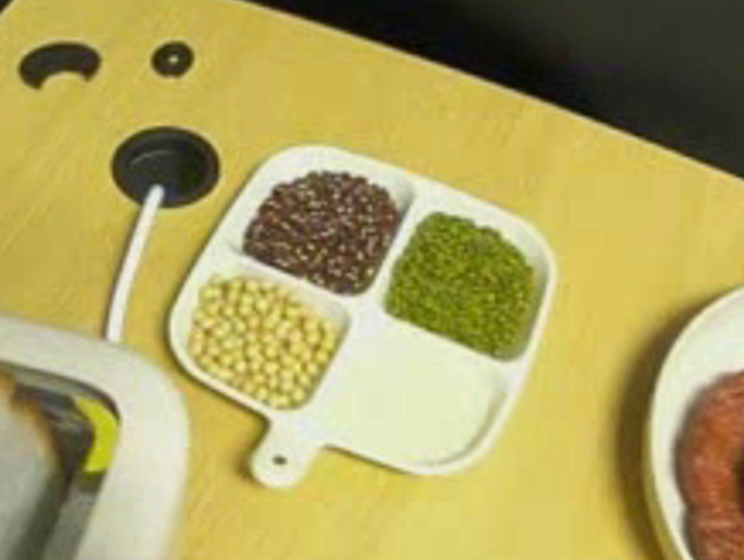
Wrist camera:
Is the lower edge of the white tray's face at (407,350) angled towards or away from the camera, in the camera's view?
Towards.
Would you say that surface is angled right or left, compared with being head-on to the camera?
Right.
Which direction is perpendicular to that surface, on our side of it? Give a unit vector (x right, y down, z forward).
(0.16, -0.57, -0.81)
